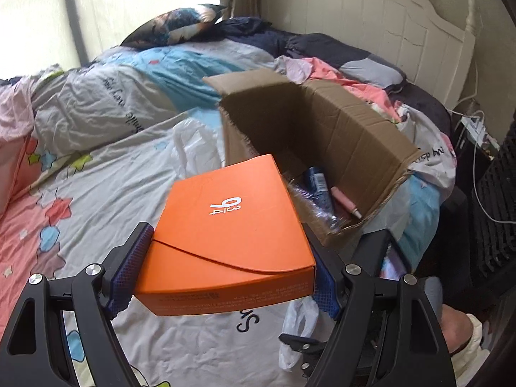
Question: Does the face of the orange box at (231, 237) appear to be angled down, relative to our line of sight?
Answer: no

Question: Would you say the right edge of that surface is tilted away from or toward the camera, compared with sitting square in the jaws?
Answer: toward

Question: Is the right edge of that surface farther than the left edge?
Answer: no

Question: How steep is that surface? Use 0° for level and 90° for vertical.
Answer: 21 degrees

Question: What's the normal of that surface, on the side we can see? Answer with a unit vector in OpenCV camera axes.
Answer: x=-0.19, y=-0.78, z=-0.60

